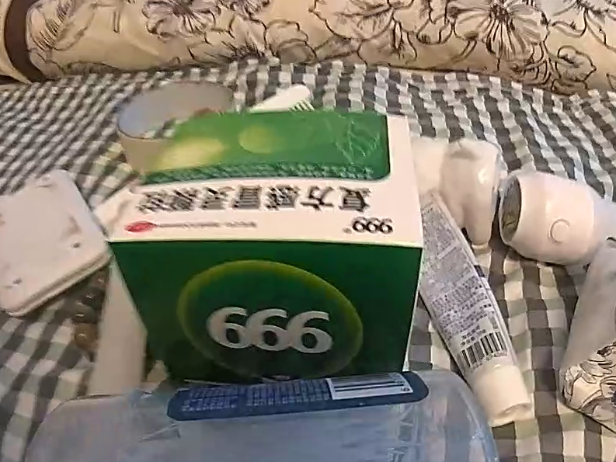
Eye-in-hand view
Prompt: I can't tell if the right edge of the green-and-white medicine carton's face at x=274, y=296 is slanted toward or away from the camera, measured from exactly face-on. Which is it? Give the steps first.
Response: Normal (right, down, forward): [-0.11, 0.60, -0.79]
Result: Toward

